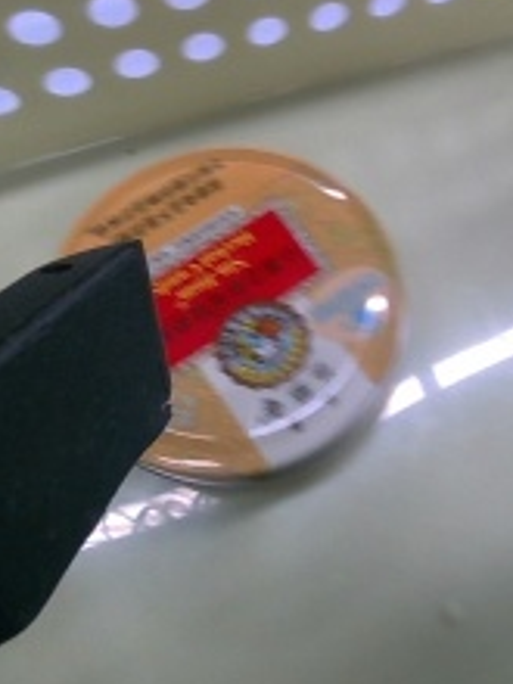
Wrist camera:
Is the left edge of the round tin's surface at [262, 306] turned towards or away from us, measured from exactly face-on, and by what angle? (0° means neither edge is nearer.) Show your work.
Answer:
Normal (right, down, forward): [-0.13, -0.26, -0.96]
Result: away by 8°
